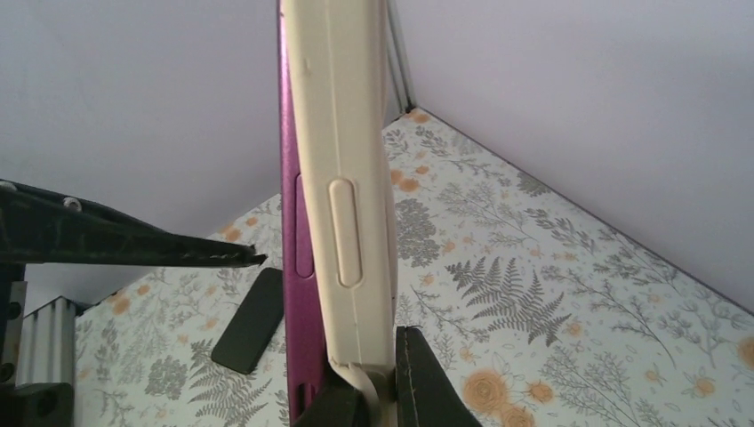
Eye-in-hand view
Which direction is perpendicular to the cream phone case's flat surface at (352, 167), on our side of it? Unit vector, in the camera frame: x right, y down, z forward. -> x=0.15, y=0.37, z=-0.92
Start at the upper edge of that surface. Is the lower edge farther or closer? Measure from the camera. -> farther
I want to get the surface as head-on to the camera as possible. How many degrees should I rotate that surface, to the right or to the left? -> turn it to the left by 5 degrees
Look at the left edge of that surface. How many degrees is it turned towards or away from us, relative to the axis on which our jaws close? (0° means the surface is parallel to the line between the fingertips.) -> towards us by 10 degrees
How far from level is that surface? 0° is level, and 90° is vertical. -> 66 degrees
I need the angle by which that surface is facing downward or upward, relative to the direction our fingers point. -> upward by 3 degrees
